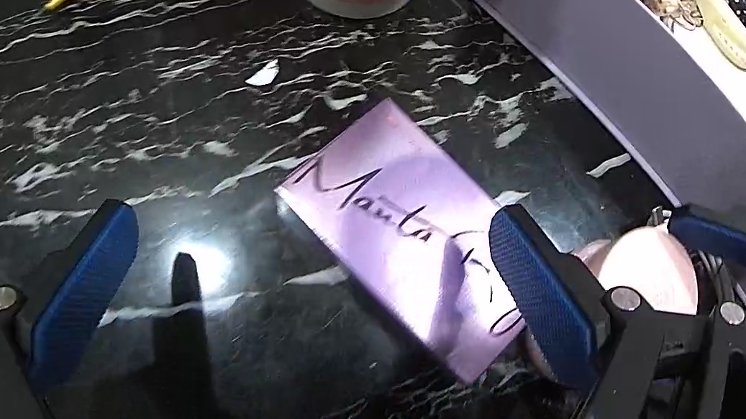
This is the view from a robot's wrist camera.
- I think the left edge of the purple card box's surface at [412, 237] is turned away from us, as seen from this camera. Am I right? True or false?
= False.
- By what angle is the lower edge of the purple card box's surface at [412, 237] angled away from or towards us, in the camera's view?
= 12° towards us.
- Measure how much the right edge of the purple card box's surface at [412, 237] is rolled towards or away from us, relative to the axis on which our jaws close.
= 1° towards us.
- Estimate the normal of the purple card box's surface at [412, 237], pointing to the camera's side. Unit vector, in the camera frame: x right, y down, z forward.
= [0.13, -0.26, -0.96]
